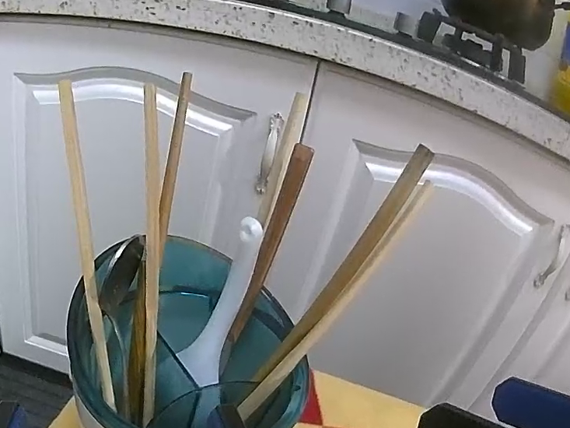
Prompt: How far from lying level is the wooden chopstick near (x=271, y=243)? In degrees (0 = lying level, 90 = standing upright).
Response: 72 deg

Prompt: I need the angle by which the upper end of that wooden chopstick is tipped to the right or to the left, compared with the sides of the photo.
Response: right by 20 deg

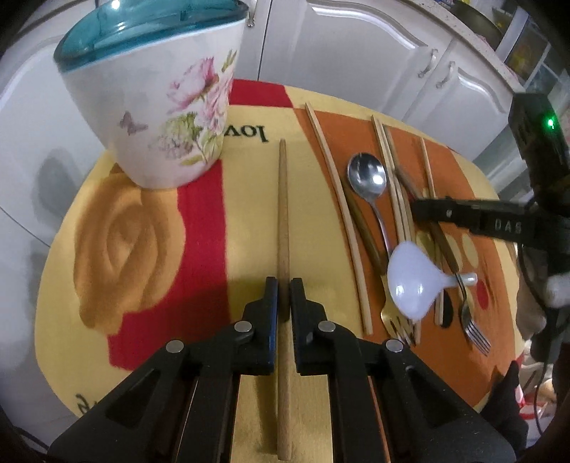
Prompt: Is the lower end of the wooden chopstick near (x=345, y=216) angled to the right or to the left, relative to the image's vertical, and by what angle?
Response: right by 15 deg

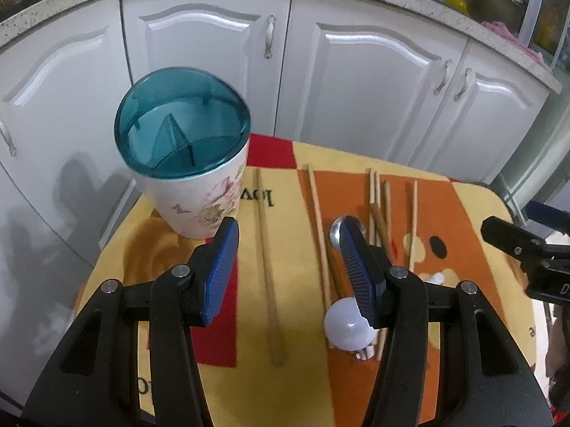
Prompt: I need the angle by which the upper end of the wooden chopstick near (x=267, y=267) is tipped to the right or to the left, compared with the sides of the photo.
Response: left by 6 deg

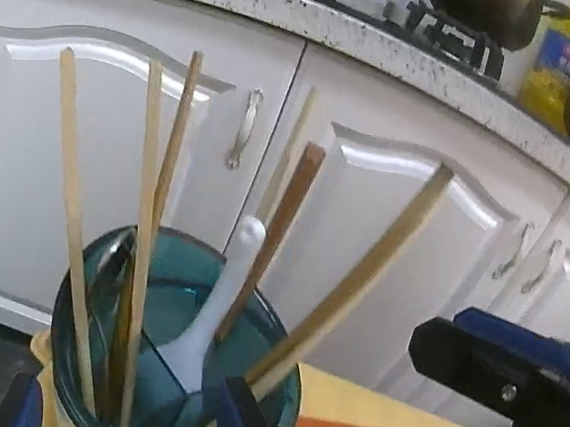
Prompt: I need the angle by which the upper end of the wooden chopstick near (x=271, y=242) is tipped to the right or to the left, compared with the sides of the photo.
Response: right by 27 deg

